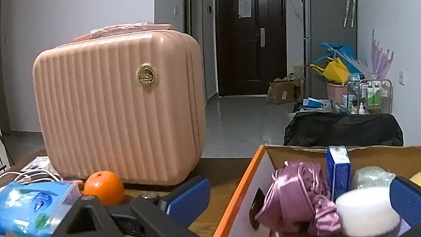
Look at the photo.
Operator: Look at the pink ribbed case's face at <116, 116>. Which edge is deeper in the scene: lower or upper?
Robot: The lower edge
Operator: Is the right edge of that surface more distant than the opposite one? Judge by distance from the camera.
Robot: No
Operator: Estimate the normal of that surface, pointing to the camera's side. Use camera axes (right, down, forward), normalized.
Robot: [-0.21, 0.27, -0.94]
